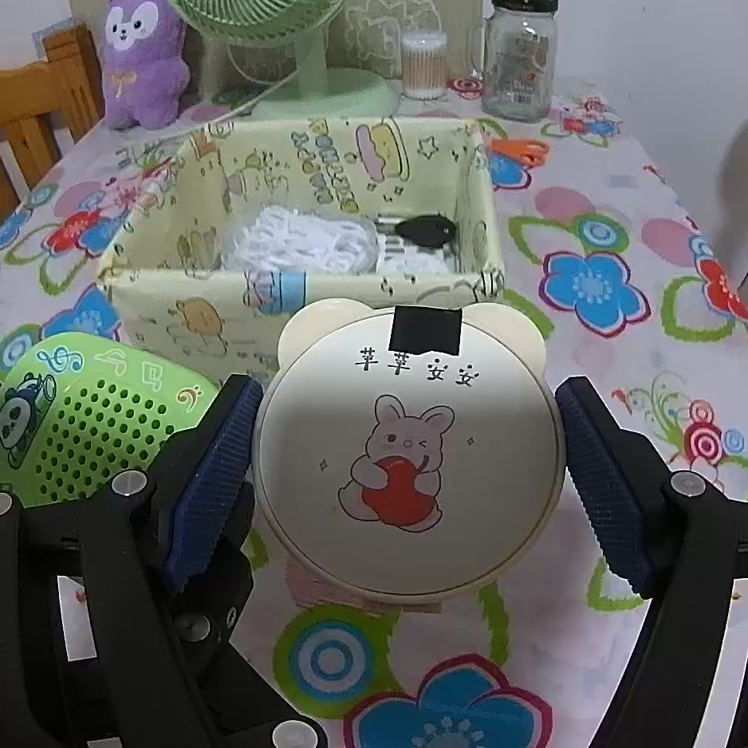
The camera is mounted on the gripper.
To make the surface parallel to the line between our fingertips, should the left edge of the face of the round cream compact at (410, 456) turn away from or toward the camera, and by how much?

turn it toward the camera by 1 degree

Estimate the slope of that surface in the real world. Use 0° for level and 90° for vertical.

13 degrees

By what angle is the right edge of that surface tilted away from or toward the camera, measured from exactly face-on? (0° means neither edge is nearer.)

toward by 1 degree

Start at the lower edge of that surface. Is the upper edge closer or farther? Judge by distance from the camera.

farther

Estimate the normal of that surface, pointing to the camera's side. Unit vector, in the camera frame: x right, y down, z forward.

x=-0.08, y=-0.37, z=-0.93

